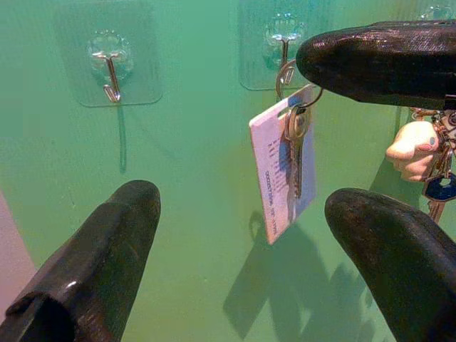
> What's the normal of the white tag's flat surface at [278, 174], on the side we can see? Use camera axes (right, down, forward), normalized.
(0.68, 0.28, -0.68)
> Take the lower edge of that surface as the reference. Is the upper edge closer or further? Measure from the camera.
Closer.
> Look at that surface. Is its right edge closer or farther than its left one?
Farther.
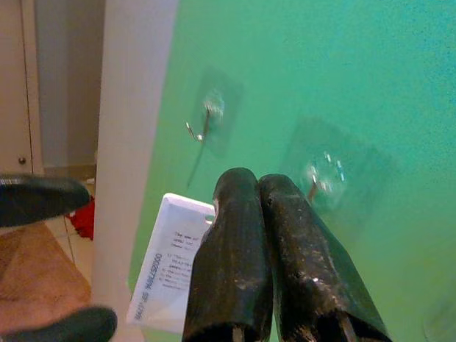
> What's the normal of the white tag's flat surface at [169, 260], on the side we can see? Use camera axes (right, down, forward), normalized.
(0.02, 0.39, -0.92)
